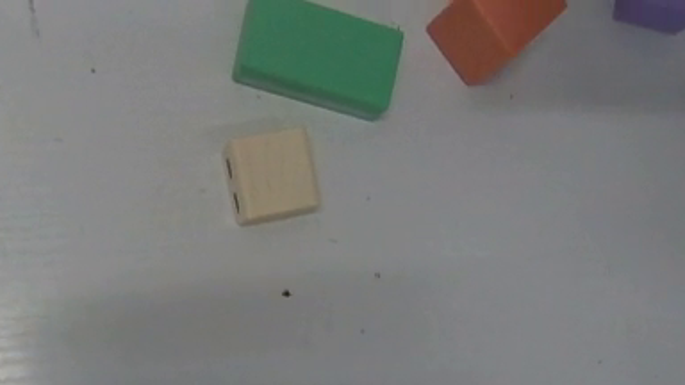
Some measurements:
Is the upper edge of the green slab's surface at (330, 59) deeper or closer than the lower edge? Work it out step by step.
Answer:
Normal (right, down, forward): (0.38, -0.18, -0.91)
Result: deeper
